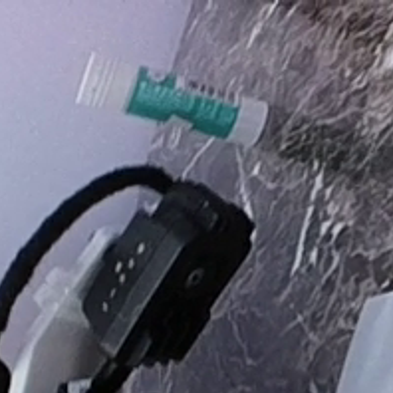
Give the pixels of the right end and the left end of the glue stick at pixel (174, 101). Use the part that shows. (264, 127) and (83, 78)
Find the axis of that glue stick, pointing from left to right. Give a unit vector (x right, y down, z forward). [0.94, 0.25, 0.21]
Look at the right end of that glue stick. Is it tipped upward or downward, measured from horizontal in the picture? Down
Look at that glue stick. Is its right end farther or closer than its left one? Farther
